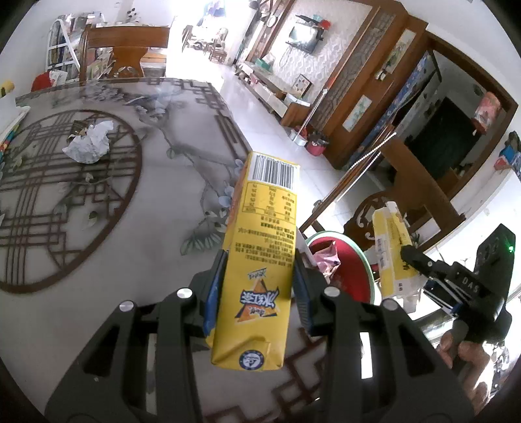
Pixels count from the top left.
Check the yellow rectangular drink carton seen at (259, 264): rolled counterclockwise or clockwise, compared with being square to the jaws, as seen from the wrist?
CW
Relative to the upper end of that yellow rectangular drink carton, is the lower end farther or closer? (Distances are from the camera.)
Closer
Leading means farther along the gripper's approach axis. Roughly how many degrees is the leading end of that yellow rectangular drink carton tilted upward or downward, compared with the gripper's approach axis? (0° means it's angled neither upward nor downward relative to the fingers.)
46 deg up
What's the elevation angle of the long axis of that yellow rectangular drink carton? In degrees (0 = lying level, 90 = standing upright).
15 deg
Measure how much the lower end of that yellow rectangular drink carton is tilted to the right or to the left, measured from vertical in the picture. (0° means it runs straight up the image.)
7 deg left
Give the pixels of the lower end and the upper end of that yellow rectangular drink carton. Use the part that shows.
(245, 371) and (271, 154)
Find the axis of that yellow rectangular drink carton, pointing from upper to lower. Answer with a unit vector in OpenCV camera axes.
x=-0.11, y=0.89, z=-0.44
